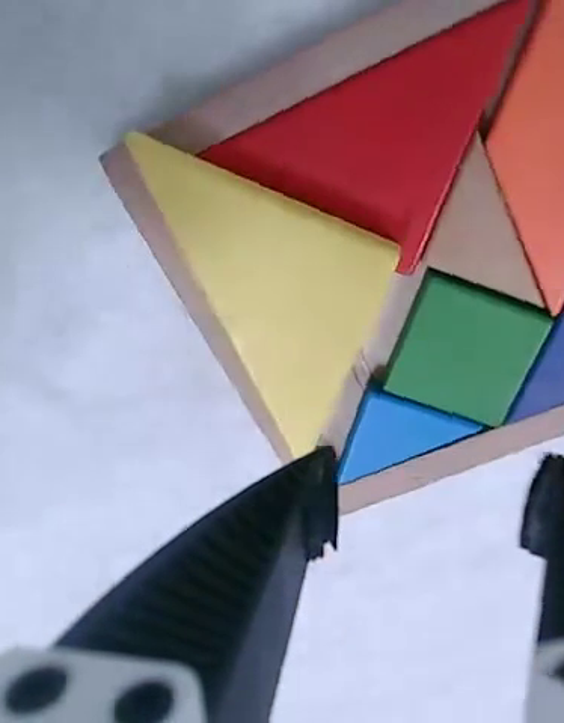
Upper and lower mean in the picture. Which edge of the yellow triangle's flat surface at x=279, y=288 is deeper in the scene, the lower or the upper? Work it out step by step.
Normal (right, down, forward): x=-0.15, y=0.47, z=-0.87
Result: lower

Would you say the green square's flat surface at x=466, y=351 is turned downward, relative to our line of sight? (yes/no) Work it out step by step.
Normal (right, down, forward): x=-0.10, y=0.45, z=-0.89
Result: yes

